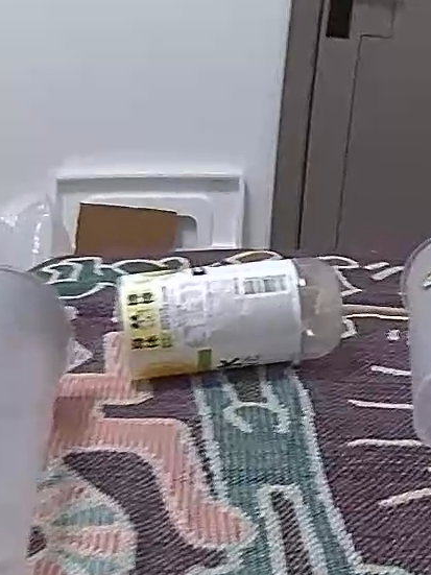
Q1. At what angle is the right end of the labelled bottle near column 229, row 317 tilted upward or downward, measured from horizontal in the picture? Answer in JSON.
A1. {"direction": "up", "degrees": 6}

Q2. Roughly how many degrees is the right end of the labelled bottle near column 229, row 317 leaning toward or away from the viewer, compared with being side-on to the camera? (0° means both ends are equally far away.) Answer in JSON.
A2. {"direction": "away", "degrees": 8}

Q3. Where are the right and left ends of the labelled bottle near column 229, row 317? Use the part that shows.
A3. column 343, row 305 and column 117, row 331

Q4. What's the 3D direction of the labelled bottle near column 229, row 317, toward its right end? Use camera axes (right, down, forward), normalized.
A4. x=0.99, y=-0.09, z=0.12

